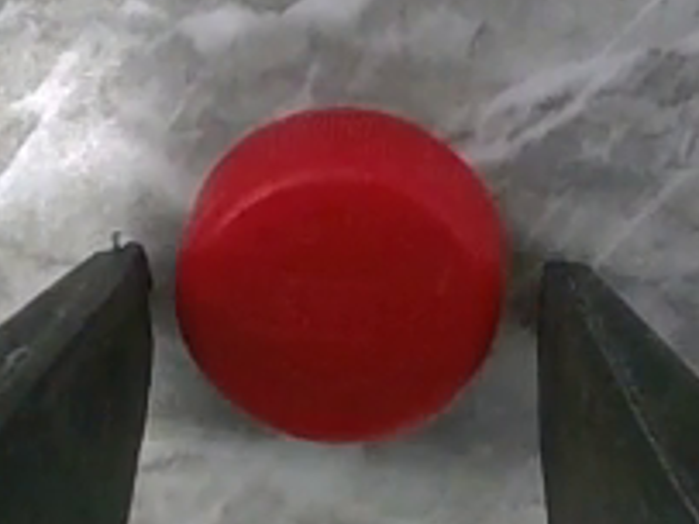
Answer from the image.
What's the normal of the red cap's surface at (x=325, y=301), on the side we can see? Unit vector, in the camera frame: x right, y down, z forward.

x=-0.02, y=0.44, z=-0.90

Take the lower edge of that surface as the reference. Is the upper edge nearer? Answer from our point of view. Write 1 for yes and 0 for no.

1

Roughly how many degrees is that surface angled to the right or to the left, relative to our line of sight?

Left by 2°.

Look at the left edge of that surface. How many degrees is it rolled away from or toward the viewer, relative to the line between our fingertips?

Toward by 1°.

